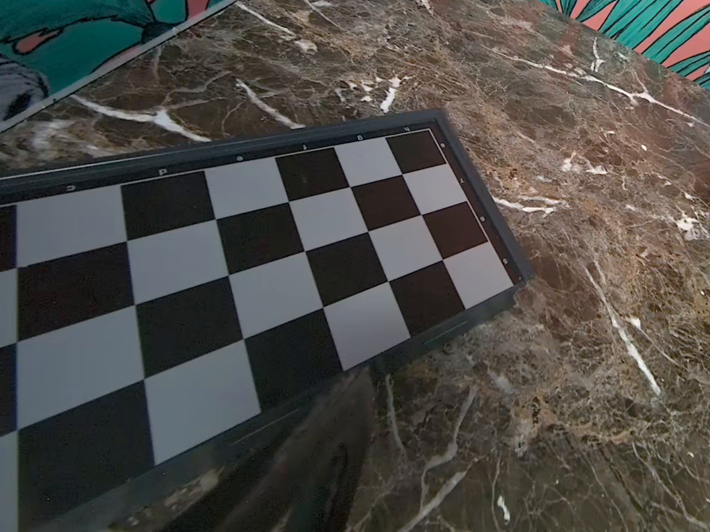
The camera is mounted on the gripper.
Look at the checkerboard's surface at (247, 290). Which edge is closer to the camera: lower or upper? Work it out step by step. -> Normal (right, down, forward): [0.02, -0.47, -0.88]
Result: lower
